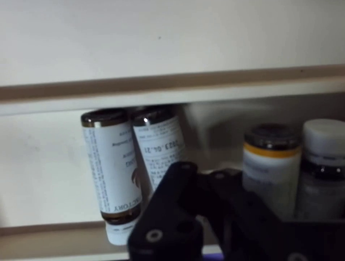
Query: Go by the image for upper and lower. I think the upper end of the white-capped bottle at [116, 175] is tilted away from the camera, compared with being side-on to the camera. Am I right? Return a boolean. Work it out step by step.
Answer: Ends: upper [105, 109]; lower [127, 243]
Axis, lower to upper (right, down, forward): [-0.09, -0.96, -0.26]
Result: False
